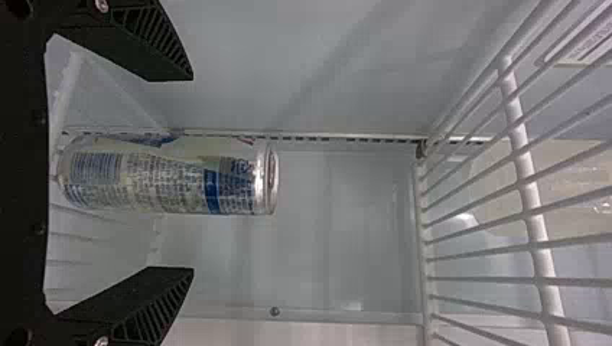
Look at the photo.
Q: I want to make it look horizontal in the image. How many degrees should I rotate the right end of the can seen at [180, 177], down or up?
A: turn it up by 3°
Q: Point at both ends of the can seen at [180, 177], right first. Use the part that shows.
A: [277, 182] and [57, 170]
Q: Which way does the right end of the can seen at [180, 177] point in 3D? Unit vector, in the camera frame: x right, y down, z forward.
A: (1.00, 0.05, -0.05)
